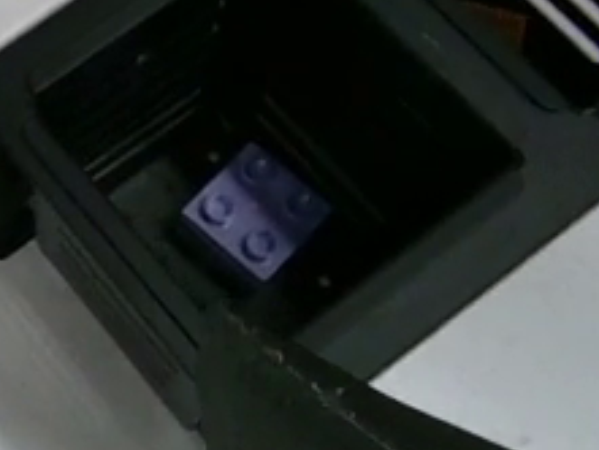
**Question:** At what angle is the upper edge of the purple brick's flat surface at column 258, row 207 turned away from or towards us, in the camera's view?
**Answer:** 17 degrees away

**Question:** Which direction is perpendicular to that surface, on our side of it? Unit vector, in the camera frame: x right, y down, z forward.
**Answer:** [0.20, -0.27, -0.94]

